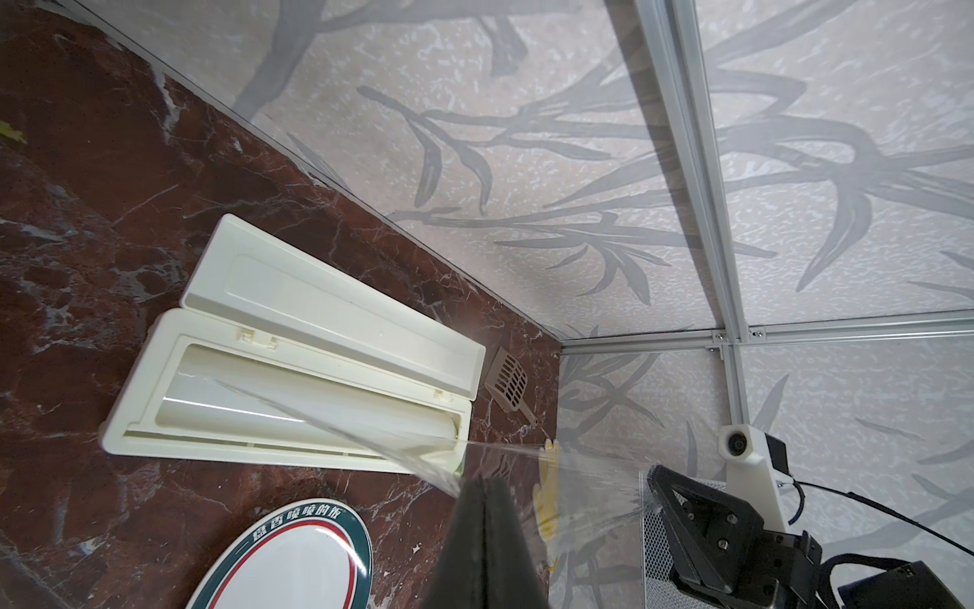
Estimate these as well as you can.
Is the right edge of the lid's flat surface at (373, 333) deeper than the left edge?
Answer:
Yes.
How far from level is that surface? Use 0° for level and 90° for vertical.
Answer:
8 deg.
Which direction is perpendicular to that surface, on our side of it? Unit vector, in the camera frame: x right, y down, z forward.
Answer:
x=0.75, y=0.00, z=-0.66
